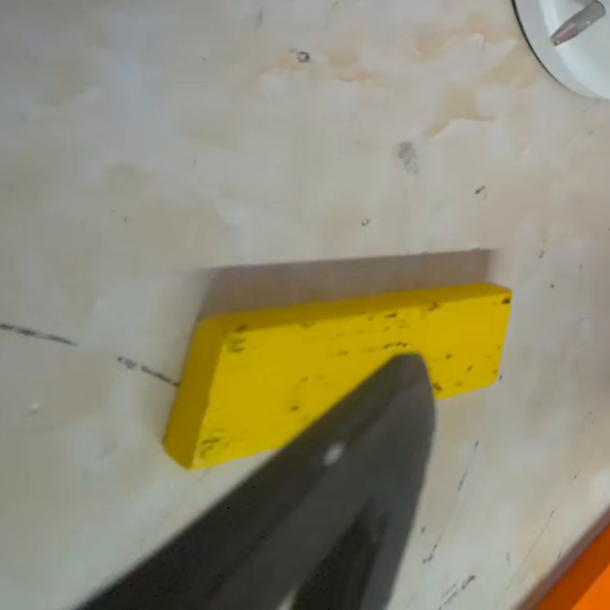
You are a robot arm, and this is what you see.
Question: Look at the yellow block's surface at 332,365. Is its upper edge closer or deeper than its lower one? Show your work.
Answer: Normal (right, down, forward): x=0.47, y=0.29, z=-0.83
Result: closer

